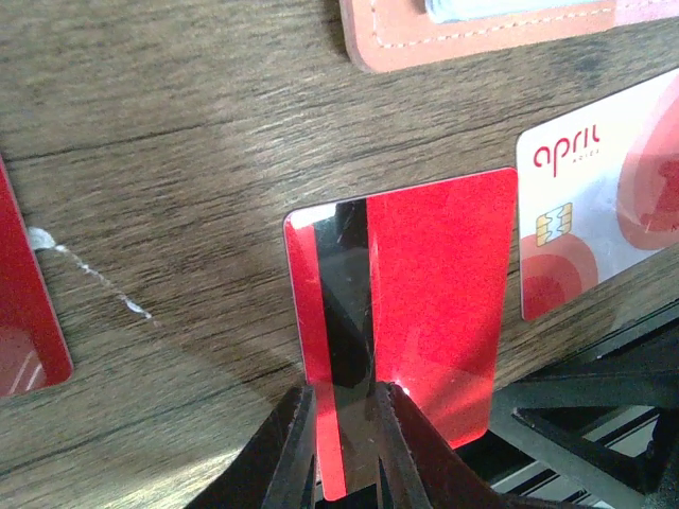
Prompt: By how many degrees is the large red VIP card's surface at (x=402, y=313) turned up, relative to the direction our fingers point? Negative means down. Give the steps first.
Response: Normal (right, down, forward): (0.36, 0.39, -0.84)
Fingers: (0.01, -0.41, 0.91)
Result: -1

